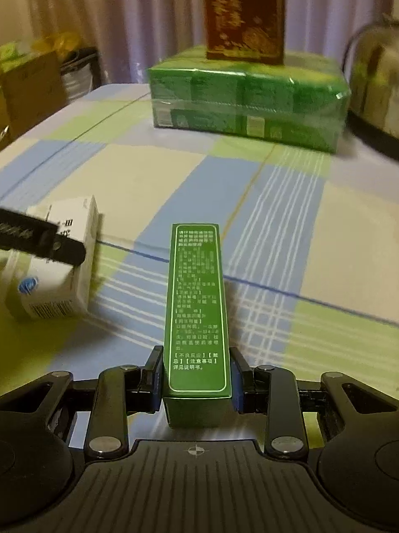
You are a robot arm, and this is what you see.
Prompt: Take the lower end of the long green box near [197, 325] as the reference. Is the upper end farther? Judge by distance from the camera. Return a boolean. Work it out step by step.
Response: Ends: upper [192, 223]; lower [201, 427]
Axis, lower to upper (right, down, forward): x=-0.04, y=-0.75, z=0.66
Result: true

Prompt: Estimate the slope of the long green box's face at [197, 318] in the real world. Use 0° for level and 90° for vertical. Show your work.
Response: Normal (right, down, forward): x=-0.01, y=-0.66, z=-0.75
Up: x=-0.03, y=-0.66, z=-0.75
Result: 1°

